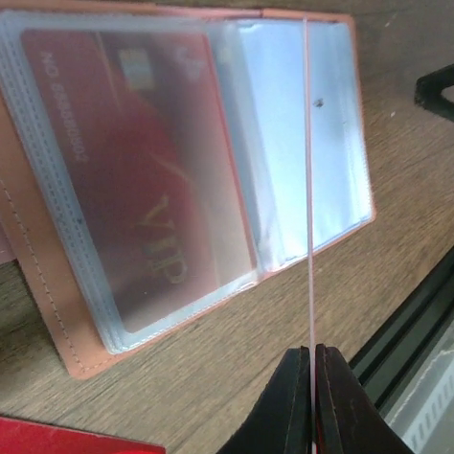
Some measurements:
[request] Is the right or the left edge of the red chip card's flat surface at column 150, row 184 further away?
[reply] right
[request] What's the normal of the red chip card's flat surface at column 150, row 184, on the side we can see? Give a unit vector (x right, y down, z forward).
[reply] x=0.56, y=0.04, z=-0.83
